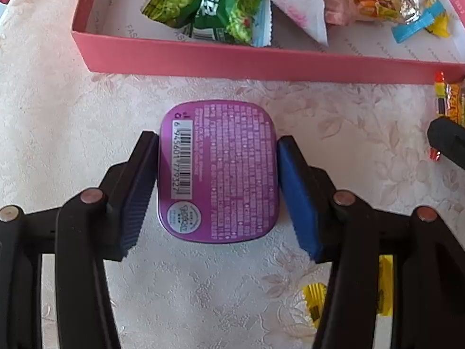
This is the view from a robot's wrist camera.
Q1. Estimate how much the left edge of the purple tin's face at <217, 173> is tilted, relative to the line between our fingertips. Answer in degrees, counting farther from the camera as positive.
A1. -1

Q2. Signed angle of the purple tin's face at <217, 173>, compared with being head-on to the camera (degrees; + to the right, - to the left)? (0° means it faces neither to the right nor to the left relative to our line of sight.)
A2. 2

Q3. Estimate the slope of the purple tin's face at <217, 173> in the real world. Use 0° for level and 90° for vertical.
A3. 5 degrees.

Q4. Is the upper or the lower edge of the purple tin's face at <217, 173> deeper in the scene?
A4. Upper.

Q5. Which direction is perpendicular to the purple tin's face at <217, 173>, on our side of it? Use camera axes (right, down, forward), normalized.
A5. (0.08, -0.14, -0.99)

